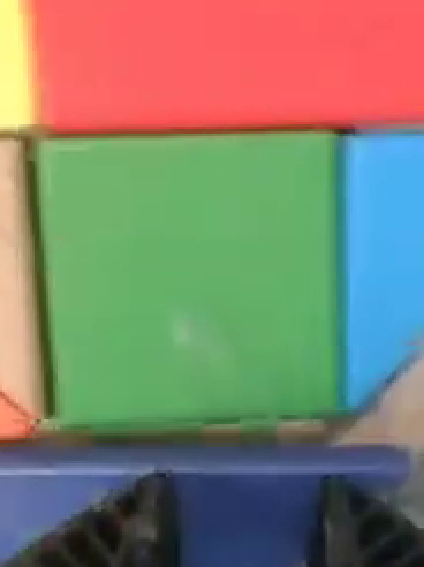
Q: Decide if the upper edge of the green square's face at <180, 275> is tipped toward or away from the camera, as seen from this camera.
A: toward the camera
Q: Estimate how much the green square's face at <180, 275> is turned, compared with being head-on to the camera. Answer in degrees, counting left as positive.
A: -2
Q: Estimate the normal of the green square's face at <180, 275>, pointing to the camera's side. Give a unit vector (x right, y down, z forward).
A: x=0.06, y=0.19, z=-0.98
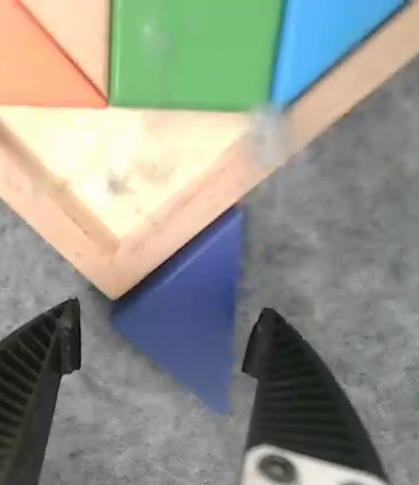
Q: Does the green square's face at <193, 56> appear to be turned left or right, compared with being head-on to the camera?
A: right
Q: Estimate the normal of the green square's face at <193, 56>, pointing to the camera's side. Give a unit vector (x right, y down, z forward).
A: x=0.22, y=0.39, z=-0.89
